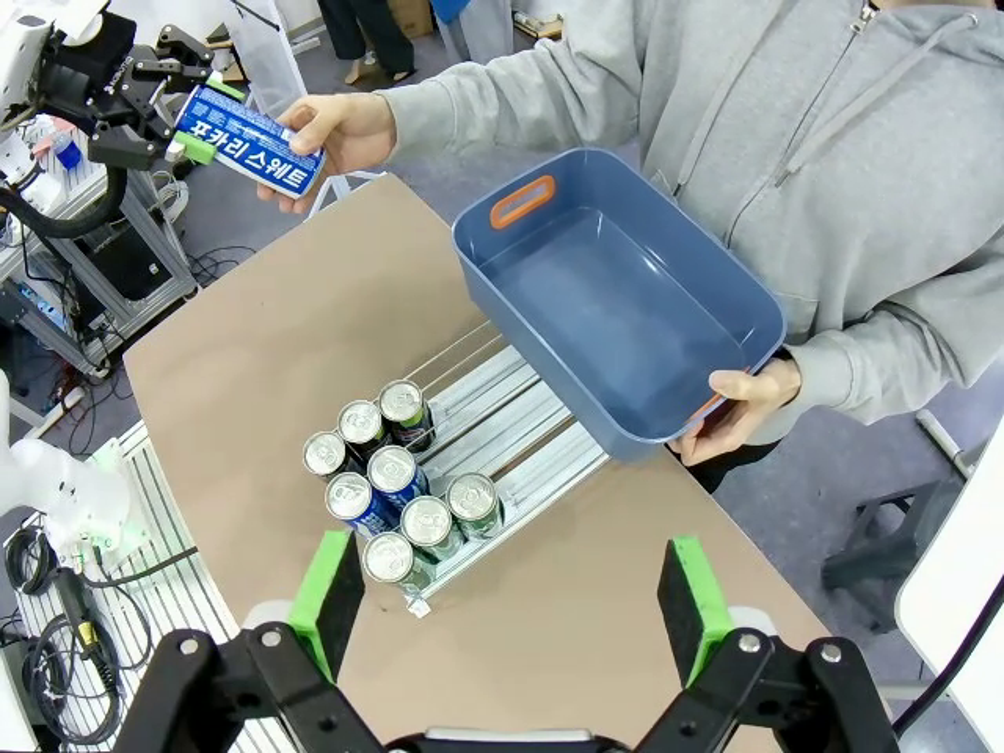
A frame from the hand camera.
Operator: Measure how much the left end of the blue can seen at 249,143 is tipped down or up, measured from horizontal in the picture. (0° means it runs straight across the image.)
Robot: Up by 37 deg
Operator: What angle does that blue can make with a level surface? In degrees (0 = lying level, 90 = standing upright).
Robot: 55 deg
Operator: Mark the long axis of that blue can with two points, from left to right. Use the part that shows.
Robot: 189,97 and 309,189
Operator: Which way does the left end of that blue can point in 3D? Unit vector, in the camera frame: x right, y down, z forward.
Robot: x=-0.61, y=-0.45, z=-0.66
